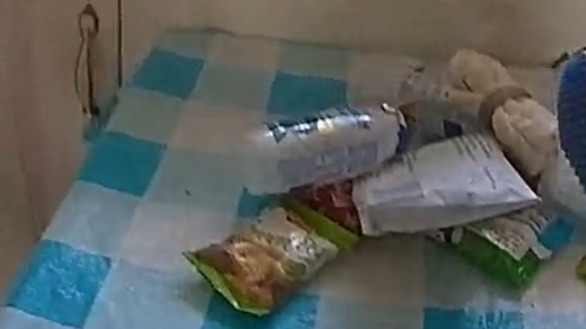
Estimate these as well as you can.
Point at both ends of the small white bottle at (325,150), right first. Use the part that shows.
(405,130) and (244,168)
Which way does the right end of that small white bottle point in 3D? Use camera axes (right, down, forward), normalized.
x=0.93, y=-0.21, z=0.31
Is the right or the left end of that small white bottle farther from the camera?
the right end
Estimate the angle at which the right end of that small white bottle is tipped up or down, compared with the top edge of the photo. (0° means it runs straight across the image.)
13° up
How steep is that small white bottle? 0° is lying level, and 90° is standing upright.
4°
